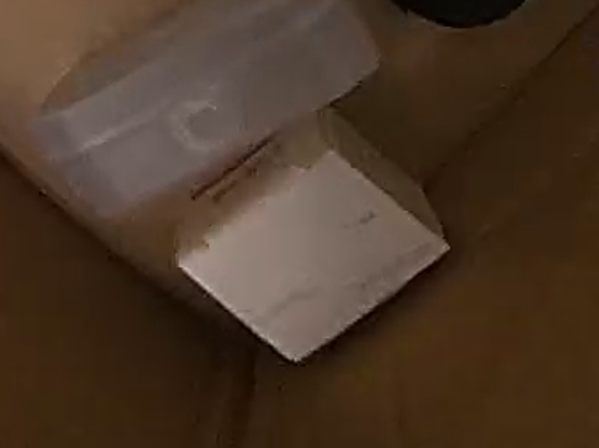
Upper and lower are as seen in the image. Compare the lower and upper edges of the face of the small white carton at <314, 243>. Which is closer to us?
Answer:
upper
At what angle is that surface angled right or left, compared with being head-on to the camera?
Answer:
left by 2°
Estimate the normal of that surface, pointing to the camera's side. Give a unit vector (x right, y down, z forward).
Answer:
x=-0.04, y=0.31, z=-0.95
